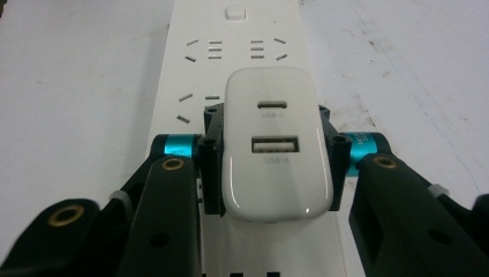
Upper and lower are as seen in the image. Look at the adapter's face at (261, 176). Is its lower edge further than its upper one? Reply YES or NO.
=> NO
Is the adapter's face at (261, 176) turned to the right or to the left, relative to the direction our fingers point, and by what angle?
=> 4° left
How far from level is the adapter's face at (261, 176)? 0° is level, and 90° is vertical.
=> 3°
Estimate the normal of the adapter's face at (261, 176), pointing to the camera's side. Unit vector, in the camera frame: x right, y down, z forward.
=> [-0.04, -0.44, -0.90]
